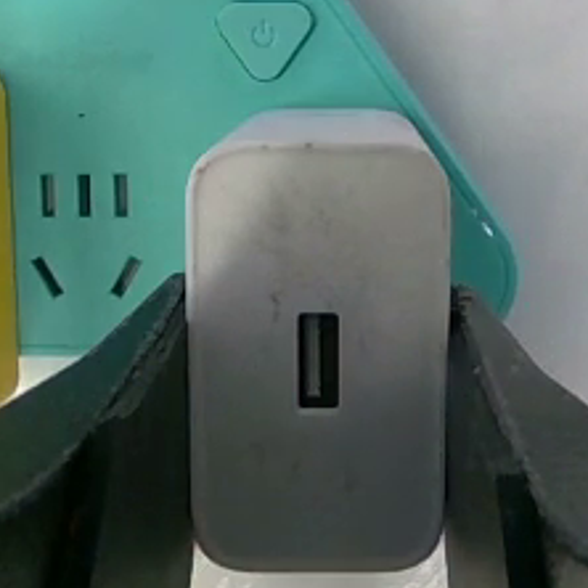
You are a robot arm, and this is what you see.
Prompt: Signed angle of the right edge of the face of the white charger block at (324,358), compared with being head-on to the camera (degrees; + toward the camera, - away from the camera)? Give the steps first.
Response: Normal (right, down, forward): x=-0.03, y=0.17, z=-0.99
Result: 0

